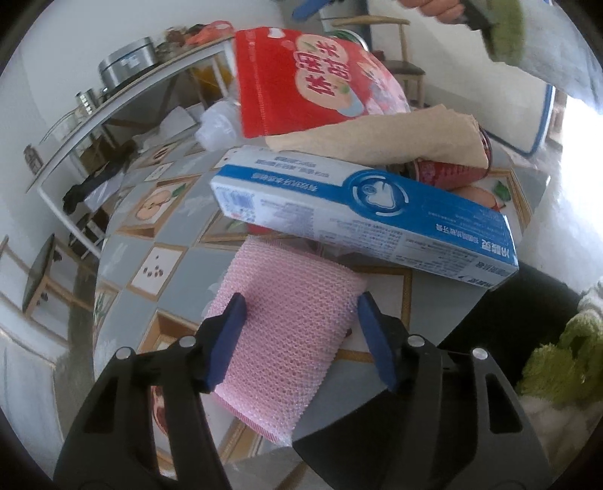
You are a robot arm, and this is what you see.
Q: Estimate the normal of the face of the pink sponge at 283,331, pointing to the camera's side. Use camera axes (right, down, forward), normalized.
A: x=-0.19, y=-0.42, z=-0.89
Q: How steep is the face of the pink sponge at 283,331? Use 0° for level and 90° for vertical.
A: 14°
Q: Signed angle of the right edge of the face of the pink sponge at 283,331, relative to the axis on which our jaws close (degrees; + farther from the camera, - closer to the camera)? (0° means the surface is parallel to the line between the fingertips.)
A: -11
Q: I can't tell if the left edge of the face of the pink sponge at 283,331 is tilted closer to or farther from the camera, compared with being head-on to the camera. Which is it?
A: farther
